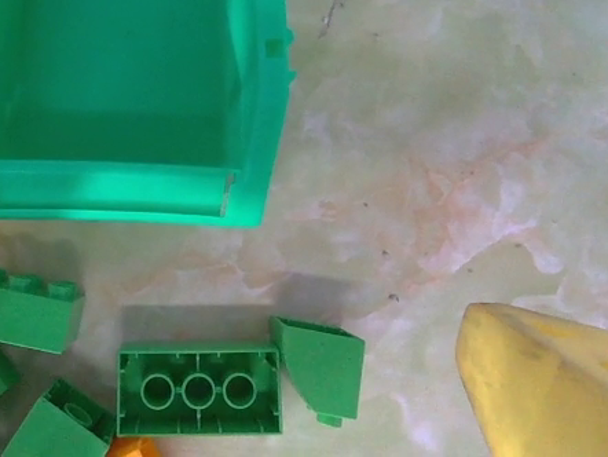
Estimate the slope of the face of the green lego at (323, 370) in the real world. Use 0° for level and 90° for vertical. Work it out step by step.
Normal (right, down, forward): x=0.23, y=-0.04, z=-0.97
Up: x=0.23, y=-0.01, z=-0.97
Result: 2 degrees.

